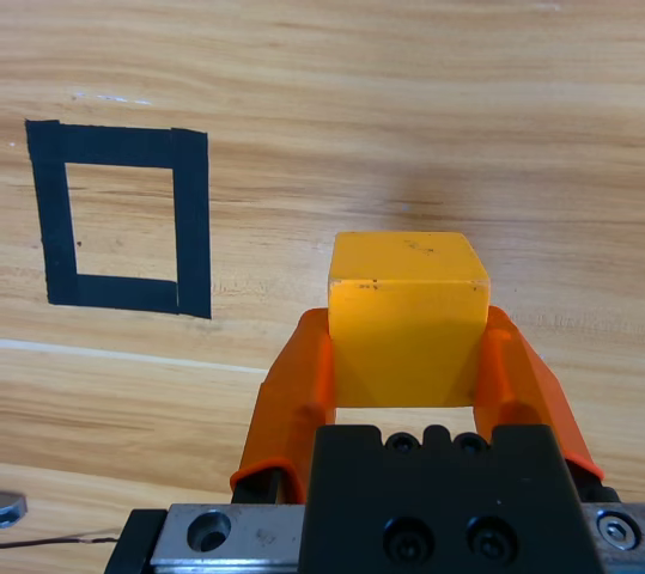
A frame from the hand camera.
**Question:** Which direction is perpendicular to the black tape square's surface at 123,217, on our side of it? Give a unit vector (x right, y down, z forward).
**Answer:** (-0.22, 0.25, -0.94)

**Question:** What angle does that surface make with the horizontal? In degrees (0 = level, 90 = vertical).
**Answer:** 0 deg.

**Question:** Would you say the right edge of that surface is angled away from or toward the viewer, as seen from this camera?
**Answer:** Toward.

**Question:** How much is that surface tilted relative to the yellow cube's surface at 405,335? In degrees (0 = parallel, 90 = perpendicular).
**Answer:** 10 deg.

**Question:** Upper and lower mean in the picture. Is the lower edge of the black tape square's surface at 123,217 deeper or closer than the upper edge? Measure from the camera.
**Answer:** Deeper.

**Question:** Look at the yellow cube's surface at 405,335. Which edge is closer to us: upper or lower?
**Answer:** Upper.

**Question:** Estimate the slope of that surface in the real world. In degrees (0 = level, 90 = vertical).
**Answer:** 10 deg.

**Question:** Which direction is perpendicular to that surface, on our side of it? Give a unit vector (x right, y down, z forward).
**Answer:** (-0.10, 0.38, -0.92)

